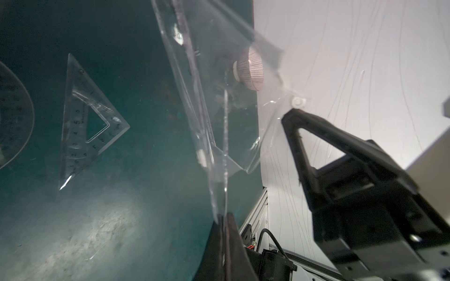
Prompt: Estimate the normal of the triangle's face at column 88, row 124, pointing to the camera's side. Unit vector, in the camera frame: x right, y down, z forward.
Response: x=0.86, y=0.03, z=-0.52

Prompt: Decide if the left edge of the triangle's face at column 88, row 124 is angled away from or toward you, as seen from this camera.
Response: Toward me

